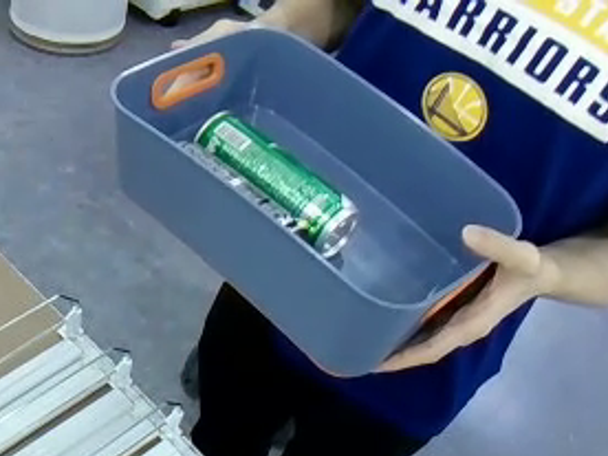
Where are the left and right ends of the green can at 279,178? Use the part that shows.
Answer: 205,122 and 351,238
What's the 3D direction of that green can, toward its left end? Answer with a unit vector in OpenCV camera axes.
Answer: [-0.72, -0.62, 0.30]
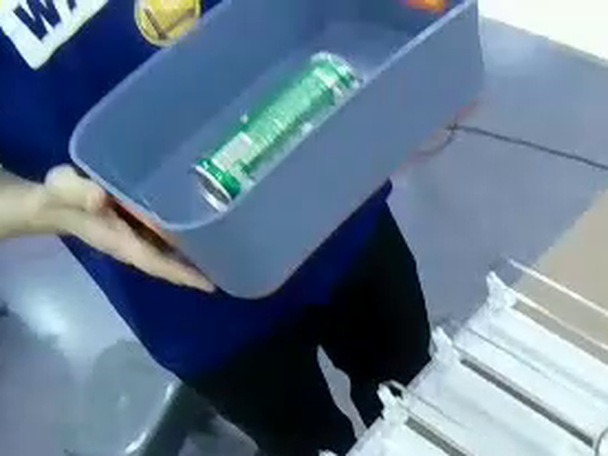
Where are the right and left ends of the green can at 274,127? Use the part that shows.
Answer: 348,63 and 202,193
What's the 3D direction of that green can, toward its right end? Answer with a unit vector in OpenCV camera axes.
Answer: [0.70, -0.69, 0.19]
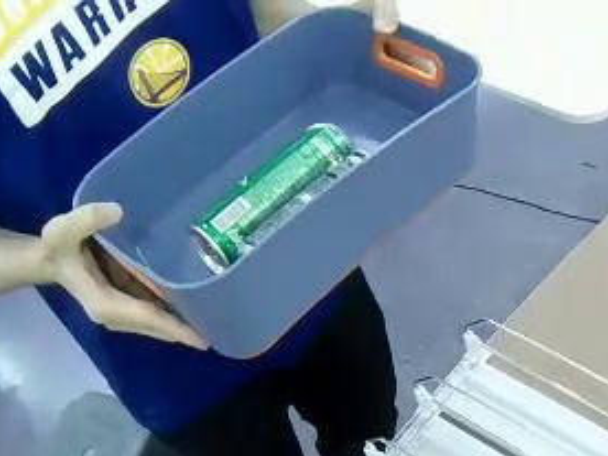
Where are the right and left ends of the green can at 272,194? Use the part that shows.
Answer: 345,134 and 202,257
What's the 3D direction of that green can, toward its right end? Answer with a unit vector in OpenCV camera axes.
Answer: [0.73, -0.64, 0.24]
